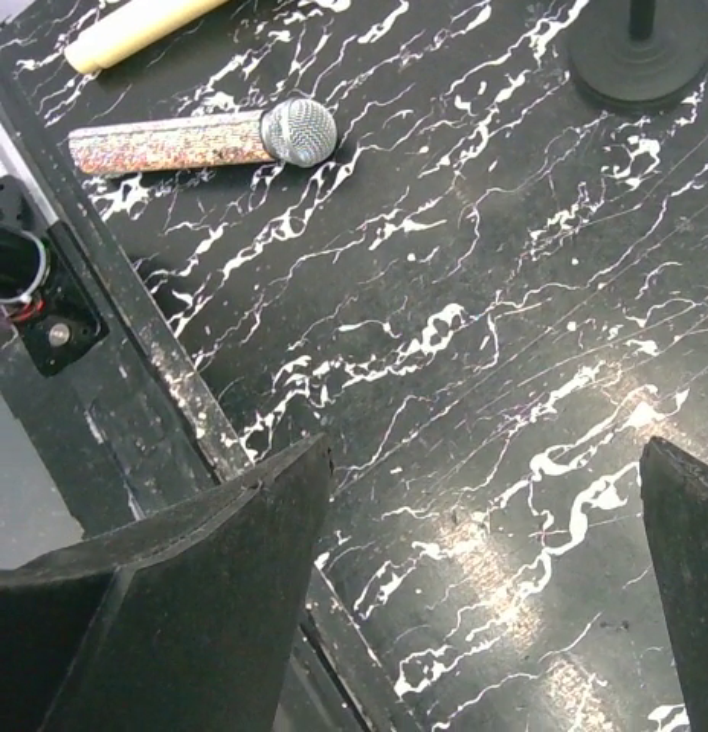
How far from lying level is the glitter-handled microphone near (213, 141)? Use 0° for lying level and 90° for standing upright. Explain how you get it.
Ends: left (72, 156); right (336, 128)
Axis, right to left (right, down, forward): [-0.90, 0.00, 0.44]
Up: [-0.40, -0.17, -0.90]
Result: 3 degrees
